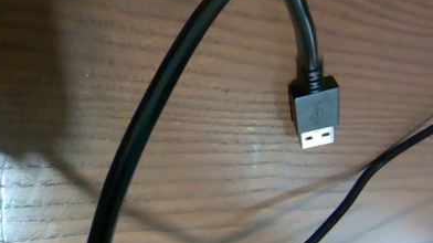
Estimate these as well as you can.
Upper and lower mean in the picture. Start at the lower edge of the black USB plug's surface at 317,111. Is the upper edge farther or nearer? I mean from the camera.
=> nearer
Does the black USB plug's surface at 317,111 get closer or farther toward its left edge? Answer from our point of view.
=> closer
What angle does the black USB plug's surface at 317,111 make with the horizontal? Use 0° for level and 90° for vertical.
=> 19 degrees
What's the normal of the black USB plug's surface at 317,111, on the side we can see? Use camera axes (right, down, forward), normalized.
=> x=0.33, y=0.68, z=-0.66
